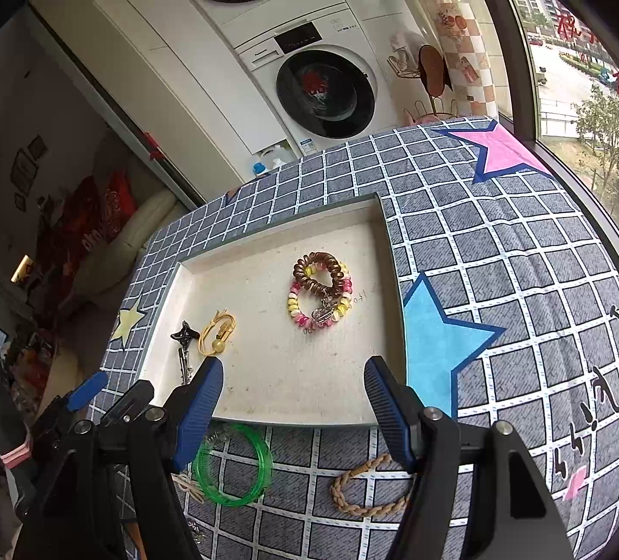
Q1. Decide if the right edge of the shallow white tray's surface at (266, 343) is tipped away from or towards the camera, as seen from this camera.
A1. towards the camera

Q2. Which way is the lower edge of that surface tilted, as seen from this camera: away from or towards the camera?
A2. towards the camera

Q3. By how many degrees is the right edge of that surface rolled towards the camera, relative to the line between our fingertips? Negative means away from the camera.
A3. 28

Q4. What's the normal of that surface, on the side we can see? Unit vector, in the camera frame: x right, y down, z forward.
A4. [-0.42, -0.56, -0.71]

